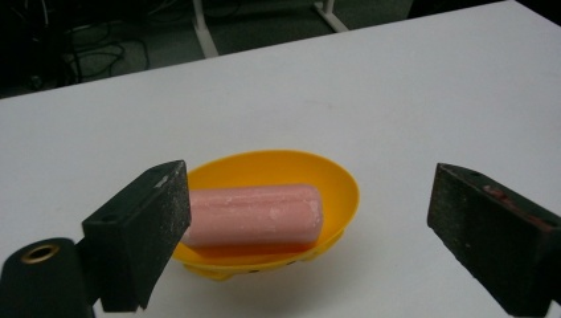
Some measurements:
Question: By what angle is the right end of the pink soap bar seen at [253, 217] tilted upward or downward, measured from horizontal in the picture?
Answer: upward by 1°

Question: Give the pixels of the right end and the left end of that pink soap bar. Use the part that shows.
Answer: [322, 215] and [181, 218]

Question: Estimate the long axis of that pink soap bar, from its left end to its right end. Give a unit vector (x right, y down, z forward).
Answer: x=1.00, y=-0.03, z=0.00

